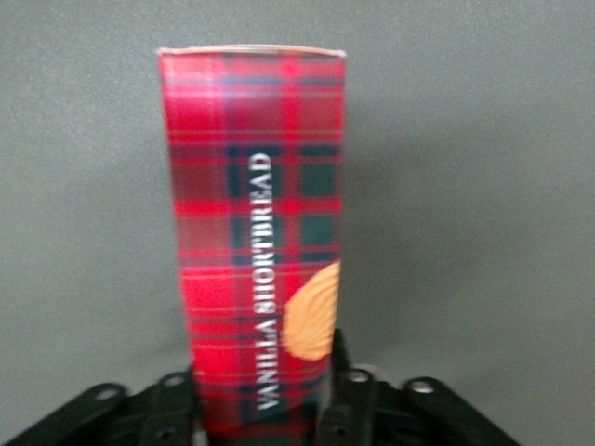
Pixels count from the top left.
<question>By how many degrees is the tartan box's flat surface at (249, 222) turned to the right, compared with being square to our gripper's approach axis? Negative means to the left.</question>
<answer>6</answer>
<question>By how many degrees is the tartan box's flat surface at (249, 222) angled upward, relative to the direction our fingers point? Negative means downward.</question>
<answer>-8</answer>
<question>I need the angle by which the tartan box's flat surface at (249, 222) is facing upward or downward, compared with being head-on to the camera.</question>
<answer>16 deg down</answer>
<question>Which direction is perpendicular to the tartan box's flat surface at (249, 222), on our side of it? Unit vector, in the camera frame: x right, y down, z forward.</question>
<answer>x=0.10, y=0.28, z=-0.95</answer>
